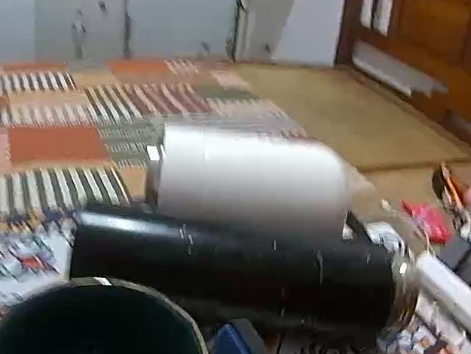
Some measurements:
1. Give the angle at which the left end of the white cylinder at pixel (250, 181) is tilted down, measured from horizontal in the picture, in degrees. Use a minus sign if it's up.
-8
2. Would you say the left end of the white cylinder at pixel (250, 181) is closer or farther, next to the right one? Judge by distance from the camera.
Closer
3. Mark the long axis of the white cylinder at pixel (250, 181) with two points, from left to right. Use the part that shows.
(149, 167) and (350, 197)
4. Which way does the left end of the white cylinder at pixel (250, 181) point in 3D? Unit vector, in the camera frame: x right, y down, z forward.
(-0.98, -0.14, -0.14)
